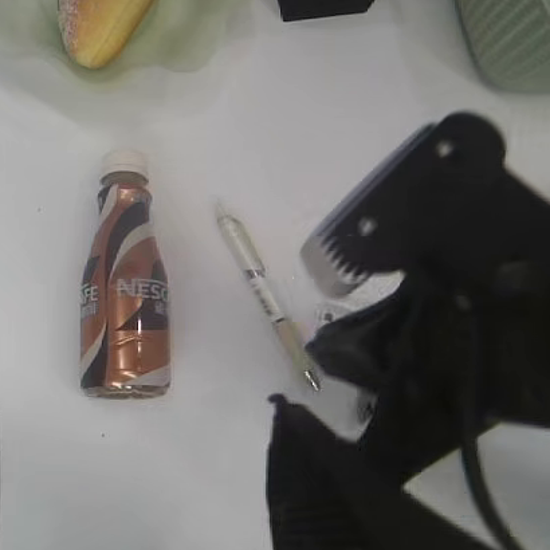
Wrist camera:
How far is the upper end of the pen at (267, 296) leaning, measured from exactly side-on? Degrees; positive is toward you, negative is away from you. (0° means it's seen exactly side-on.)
-2
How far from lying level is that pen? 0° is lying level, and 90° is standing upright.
1°
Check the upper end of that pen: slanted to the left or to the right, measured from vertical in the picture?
Left
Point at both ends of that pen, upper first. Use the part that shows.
(218, 205) and (318, 391)
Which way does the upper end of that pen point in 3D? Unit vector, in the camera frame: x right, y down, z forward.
(-0.47, -0.88, 0.06)
